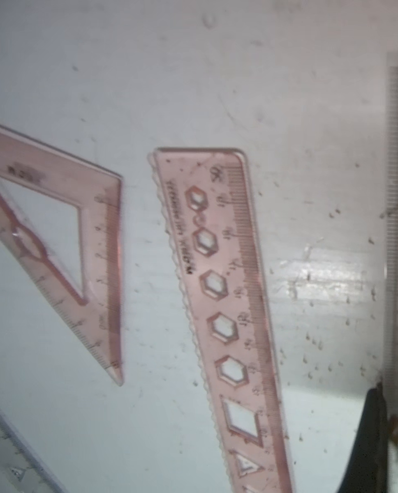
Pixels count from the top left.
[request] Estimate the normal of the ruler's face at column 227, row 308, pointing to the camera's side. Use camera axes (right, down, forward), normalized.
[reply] [-0.65, 0.31, -0.69]
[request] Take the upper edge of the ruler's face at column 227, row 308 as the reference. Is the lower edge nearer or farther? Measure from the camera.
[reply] farther
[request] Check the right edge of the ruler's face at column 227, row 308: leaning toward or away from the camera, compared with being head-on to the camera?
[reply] toward the camera
